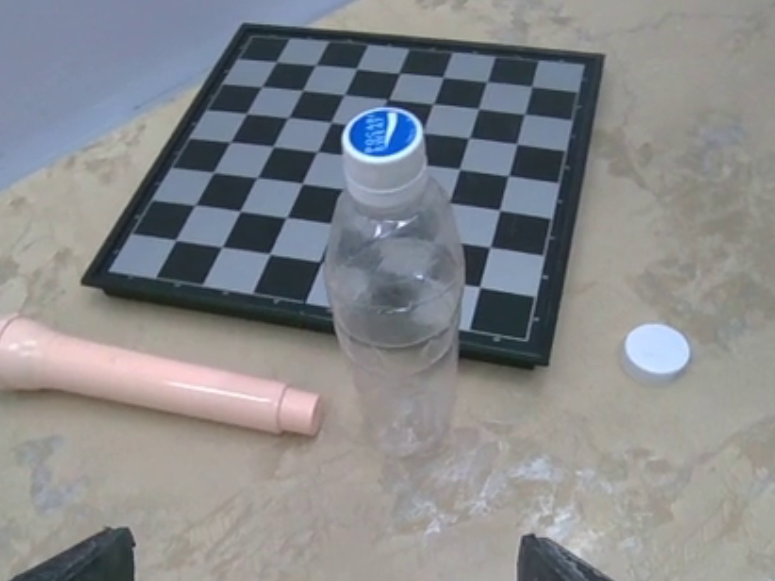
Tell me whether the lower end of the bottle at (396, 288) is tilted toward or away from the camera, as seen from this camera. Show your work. Ends: lower (409, 455); upper (381, 108)
Axis, upper to lower (right, down, forward): (0.07, 0.72, 0.69)
Result: away from the camera
